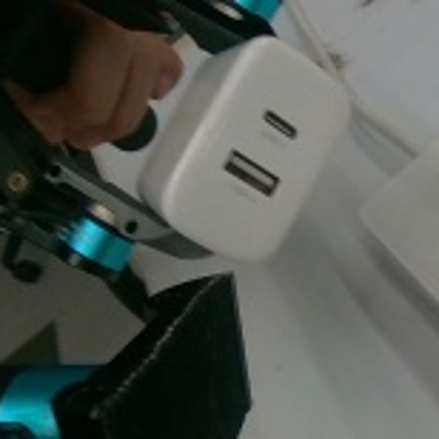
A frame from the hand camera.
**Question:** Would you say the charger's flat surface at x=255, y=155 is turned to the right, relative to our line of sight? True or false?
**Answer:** true

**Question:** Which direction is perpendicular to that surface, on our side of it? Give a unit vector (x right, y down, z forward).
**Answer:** [0.10, 0.08, -0.99]

